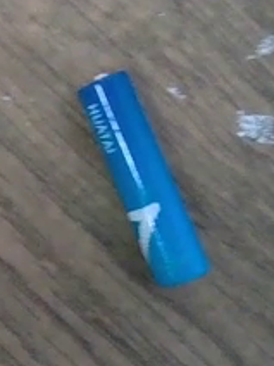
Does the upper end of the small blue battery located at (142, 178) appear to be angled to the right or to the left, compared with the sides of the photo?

to the left

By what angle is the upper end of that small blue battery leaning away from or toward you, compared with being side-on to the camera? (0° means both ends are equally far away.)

toward me by 2 degrees

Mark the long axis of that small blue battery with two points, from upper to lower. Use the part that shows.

(99, 77) and (187, 282)

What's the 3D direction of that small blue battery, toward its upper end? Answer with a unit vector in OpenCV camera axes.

(-0.38, -0.92, -0.04)

